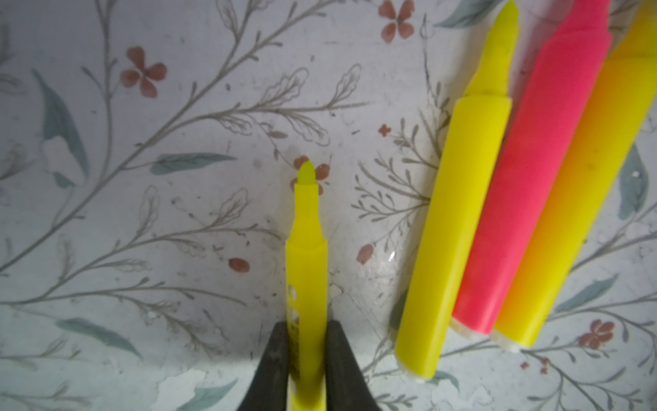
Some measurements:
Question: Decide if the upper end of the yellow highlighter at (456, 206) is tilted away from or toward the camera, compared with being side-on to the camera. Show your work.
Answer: Ends: upper (510, 1); lower (411, 376)
Axis, lower to upper (right, down, forward): [0.16, -0.97, -0.20]
Result: Toward the camera

